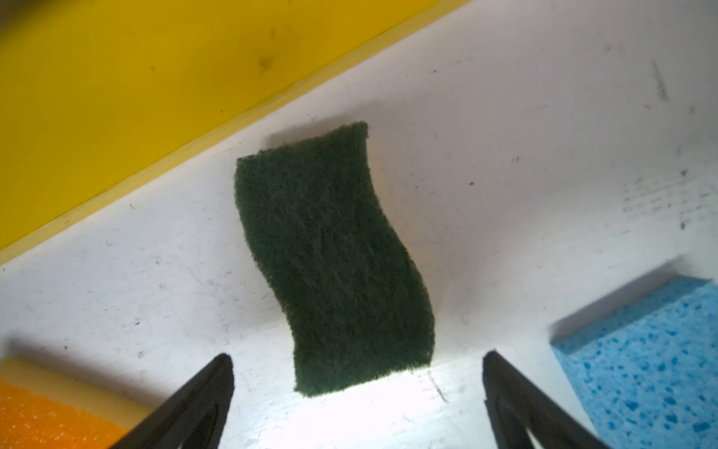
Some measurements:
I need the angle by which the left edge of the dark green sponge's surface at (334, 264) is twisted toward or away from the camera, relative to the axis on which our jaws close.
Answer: Away by 3 degrees.
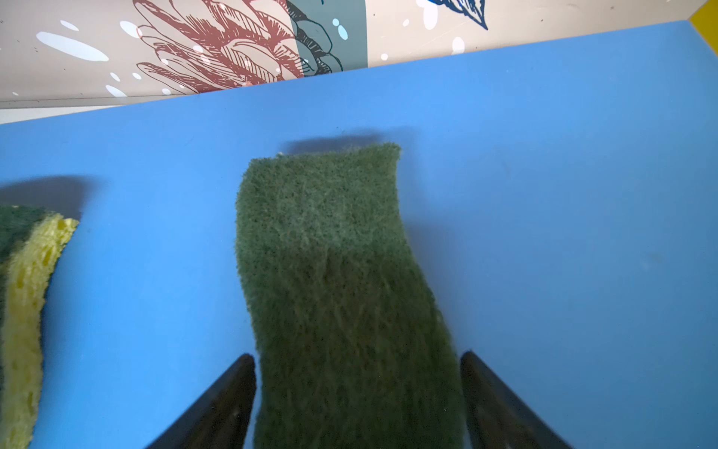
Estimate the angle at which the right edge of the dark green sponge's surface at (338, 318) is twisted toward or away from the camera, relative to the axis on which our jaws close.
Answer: Toward by 2 degrees.
